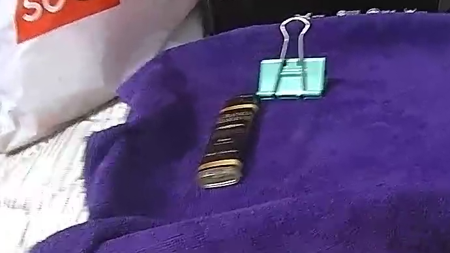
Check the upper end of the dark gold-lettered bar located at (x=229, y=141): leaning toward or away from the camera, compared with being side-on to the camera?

away

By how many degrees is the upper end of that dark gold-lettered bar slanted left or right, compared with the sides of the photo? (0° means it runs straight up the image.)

right by 18°

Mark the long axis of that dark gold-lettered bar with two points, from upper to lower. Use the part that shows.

(x=246, y=92) and (x=213, y=191)

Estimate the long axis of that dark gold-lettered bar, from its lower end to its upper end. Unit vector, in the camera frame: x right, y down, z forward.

[0.19, -0.56, 0.81]

